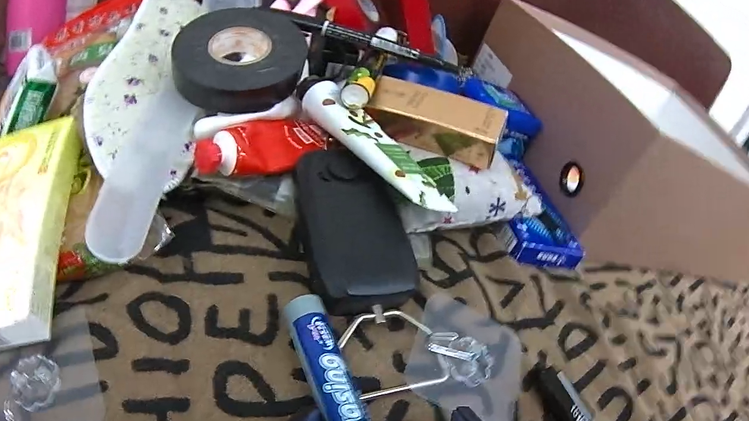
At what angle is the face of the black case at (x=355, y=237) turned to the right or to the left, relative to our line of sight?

to the right by 17 degrees

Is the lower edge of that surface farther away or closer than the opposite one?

closer

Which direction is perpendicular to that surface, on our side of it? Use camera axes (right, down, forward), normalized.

[0.29, -0.56, -0.77]

